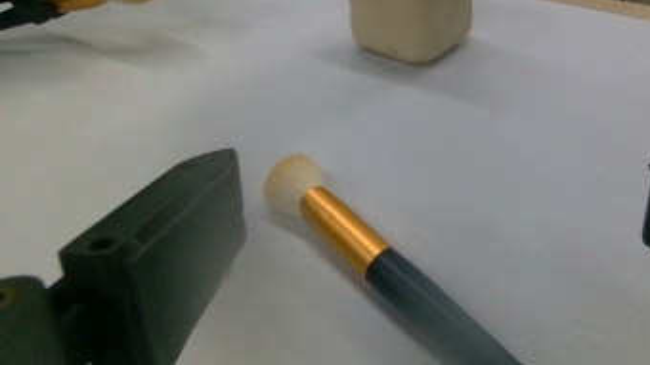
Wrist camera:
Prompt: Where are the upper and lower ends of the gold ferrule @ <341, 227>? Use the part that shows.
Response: <307, 192> and <375, 261>

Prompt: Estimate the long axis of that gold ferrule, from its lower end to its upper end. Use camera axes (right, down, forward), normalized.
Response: (-0.58, -0.56, 0.59)

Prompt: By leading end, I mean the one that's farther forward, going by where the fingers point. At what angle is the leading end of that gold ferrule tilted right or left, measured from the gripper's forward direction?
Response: 46° left

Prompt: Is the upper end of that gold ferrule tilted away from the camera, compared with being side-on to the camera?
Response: yes

